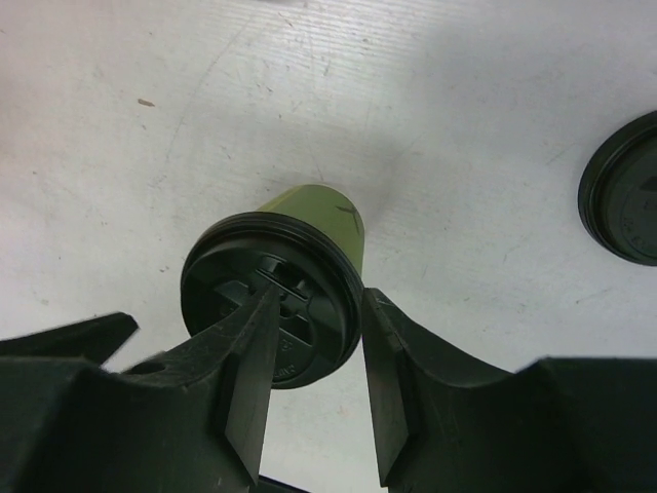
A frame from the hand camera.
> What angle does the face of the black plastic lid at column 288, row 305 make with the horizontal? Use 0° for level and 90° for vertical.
2 deg.
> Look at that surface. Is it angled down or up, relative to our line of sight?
Down.
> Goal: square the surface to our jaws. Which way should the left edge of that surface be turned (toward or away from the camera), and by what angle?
Turn it 13 deg toward the camera.
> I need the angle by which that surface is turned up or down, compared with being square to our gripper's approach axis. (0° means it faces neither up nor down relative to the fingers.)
26 deg up.
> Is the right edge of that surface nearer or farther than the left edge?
Nearer.
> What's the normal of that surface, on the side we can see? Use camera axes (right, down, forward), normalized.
(-0.22, 0.39, -0.90)
